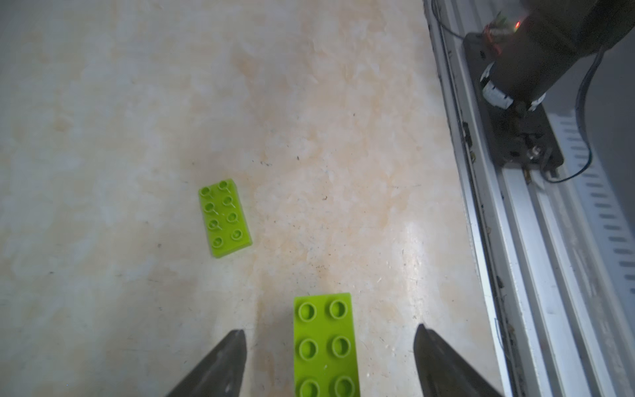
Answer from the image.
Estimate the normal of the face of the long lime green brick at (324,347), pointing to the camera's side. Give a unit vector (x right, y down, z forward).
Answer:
x=-0.07, y=-0.46, z=-0.89
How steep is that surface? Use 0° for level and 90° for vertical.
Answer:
5°.
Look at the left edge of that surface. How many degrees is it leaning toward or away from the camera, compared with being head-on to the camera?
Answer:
Away by 3°.
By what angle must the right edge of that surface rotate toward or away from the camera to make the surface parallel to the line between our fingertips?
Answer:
Turn it away from the camera by 2°.
